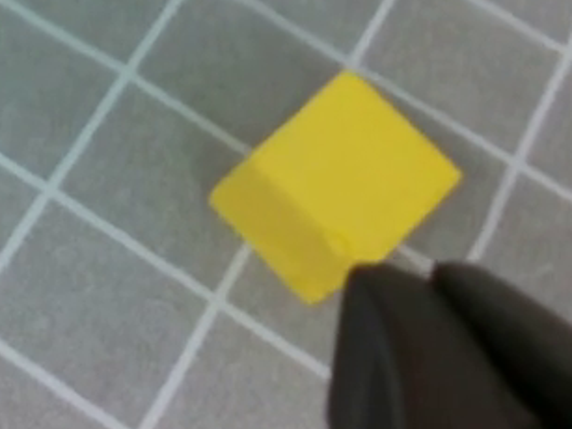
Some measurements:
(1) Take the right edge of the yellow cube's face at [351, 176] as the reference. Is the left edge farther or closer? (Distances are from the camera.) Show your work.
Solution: Normal (right, down, forward): x=0.34, y=-0.28, z=-0.90
Result: closer
